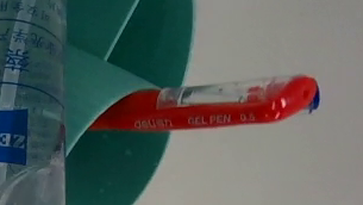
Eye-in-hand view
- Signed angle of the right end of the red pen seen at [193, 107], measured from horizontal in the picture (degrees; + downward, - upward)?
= -6
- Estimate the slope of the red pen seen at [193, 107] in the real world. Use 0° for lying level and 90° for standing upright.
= 61 degrees
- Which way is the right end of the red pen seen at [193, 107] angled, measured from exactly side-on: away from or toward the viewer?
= toward the viewer
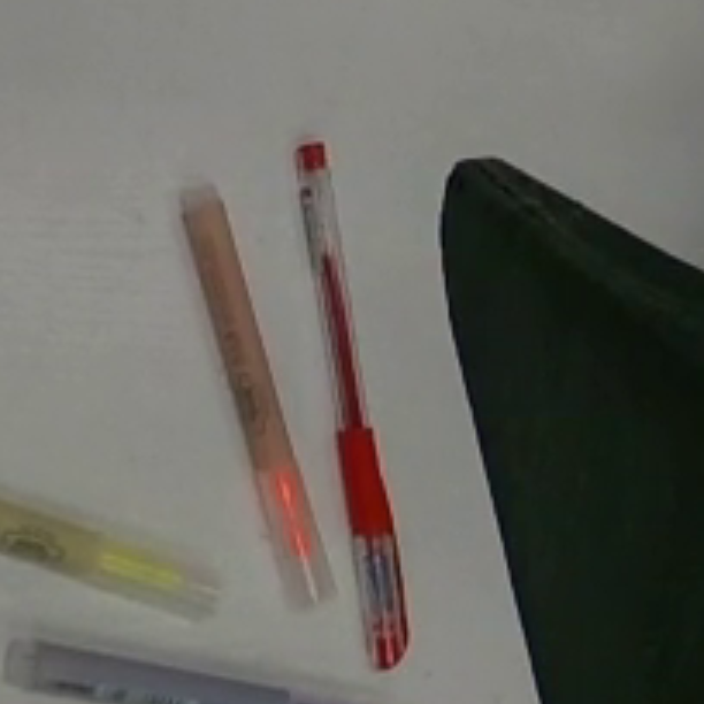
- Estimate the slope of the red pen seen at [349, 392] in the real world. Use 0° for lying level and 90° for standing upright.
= 1 degree
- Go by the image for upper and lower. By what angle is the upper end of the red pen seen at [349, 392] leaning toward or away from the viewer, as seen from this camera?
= 5 degrees toward the viewer
